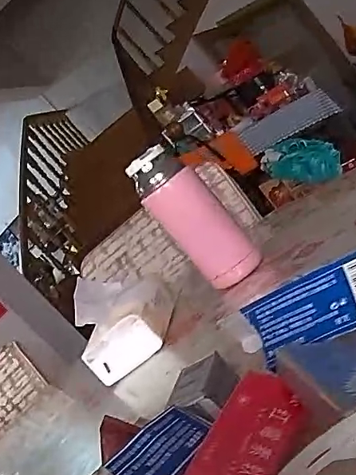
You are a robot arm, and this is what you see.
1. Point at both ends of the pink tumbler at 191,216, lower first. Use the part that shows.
241,279 and 140,155
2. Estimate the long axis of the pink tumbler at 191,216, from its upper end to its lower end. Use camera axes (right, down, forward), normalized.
[0.62, 0.78, 0.08]
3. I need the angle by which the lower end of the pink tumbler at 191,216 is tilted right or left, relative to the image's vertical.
Right by 39 deg
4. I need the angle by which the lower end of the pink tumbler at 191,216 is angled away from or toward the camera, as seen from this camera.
Away by 4 deg
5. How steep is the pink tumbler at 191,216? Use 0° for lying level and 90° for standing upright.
88 deg
